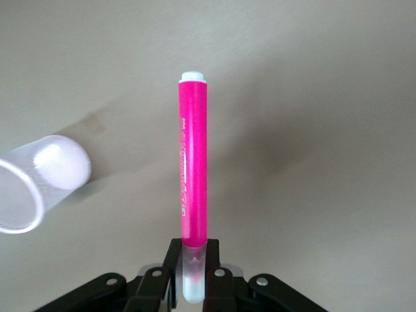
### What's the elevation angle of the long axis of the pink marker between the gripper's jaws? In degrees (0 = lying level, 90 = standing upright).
16 degrees

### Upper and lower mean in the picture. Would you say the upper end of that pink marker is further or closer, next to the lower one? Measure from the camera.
closer

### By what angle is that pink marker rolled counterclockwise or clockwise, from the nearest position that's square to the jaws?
clockwise by 1 degree

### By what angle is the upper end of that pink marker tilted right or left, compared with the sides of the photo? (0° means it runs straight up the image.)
0 degrees

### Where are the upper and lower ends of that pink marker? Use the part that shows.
(x=192, y=71) and (x=194, y=302)

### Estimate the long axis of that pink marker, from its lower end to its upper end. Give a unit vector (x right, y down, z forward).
[0.00, -0.99, -0.10]

